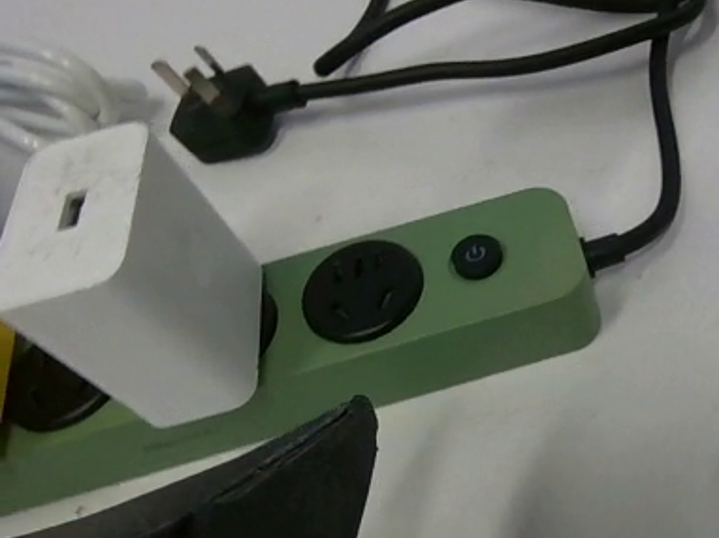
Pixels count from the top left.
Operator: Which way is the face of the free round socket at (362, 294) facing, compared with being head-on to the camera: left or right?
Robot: Left
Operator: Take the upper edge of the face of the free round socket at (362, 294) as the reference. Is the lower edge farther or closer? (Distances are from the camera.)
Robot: Closer
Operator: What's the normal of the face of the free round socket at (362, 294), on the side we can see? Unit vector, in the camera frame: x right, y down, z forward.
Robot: x=-0.36, y=-0.61, z=-0.70
